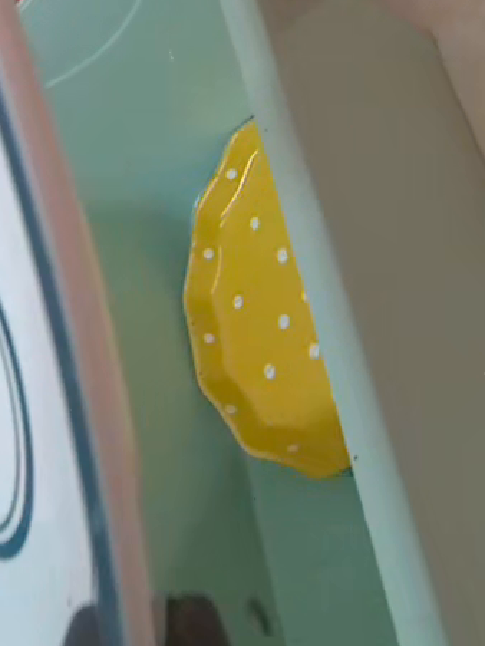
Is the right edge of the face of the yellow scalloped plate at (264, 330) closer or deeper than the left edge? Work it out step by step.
Normal (right, down, forward): [-0.68, -0.10, -0.73]
Result: closer
